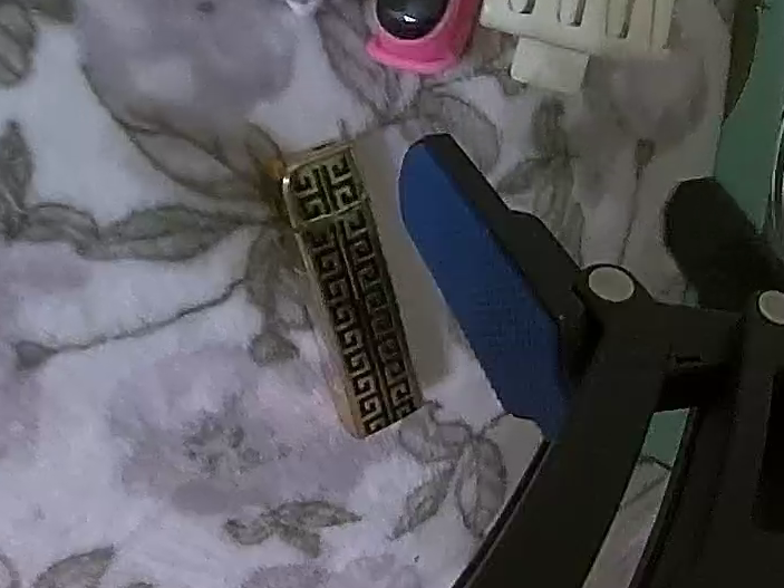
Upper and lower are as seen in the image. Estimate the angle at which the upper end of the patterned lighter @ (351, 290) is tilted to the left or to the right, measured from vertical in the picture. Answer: Left by 15 degrees.
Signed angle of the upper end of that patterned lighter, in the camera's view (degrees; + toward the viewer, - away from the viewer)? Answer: 22
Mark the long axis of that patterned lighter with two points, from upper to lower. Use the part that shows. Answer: (310, 150) and (386, 430)
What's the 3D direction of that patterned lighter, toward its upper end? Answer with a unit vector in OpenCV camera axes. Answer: x=-0.25, y=-0.89, z=-0.38
